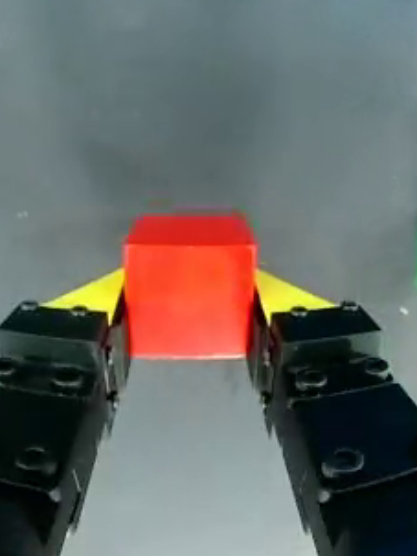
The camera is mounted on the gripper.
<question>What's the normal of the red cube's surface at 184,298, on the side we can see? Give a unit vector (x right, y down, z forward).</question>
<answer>[0.03, 0.30, -0.95]</answer>
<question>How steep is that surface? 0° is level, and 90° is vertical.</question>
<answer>7 degrees</answer>
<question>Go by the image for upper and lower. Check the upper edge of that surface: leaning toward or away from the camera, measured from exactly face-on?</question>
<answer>Toward the camera</answer>
